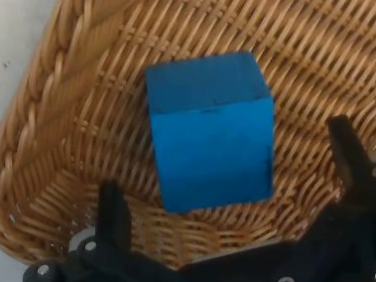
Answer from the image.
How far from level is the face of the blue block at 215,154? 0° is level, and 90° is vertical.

2 degrees

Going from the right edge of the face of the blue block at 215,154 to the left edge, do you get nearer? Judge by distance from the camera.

yes

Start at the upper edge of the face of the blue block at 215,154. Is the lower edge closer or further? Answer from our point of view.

further

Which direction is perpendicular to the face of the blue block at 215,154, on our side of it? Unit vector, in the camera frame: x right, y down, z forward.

x=0.12, y=0.46, z=-0.88

